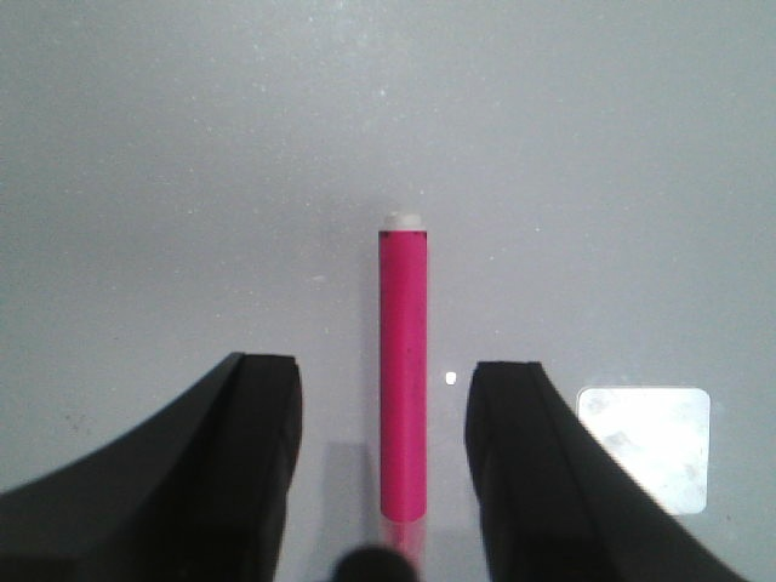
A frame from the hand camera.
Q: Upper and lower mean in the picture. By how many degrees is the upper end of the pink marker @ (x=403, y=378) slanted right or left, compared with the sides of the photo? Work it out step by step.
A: Ends: upper (x=402, y=213); lower (x=406, y=564)
Result: left by 1 degree
